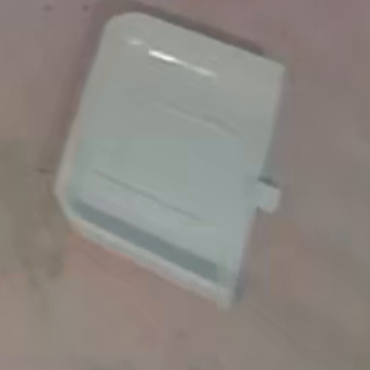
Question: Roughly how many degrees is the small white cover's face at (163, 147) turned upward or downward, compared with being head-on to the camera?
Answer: Up by 10°.

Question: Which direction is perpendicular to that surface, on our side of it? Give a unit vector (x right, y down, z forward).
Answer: (0.02, -0.16, -0.99)

